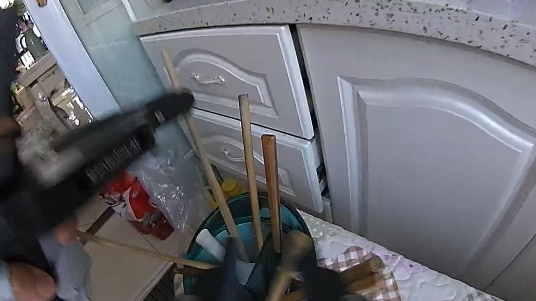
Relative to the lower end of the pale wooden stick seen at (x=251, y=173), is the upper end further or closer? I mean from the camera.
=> closer
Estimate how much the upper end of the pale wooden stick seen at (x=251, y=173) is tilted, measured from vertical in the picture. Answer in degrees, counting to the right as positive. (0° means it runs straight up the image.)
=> -7
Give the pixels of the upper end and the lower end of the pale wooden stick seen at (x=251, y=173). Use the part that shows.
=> (x=242, y=94) and (x=260, y=252)
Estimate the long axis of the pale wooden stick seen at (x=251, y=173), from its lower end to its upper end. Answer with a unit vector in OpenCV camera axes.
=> [-0.09, -0.96, -0.26]
